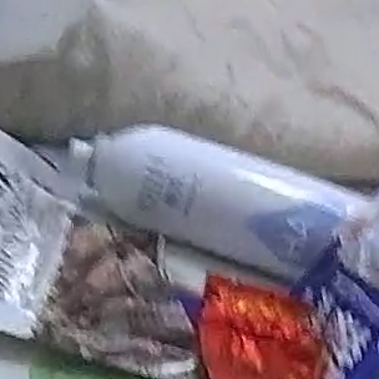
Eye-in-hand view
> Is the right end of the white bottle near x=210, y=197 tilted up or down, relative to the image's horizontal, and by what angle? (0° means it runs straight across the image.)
18 degrees down
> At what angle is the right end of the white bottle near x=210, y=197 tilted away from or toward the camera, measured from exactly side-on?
11 degrees toward
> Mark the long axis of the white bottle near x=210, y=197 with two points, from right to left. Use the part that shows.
x=350, y=248 and x=67, y=154
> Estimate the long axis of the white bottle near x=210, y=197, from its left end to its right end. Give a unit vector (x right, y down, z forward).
(0.93, 0.31, -0.20)
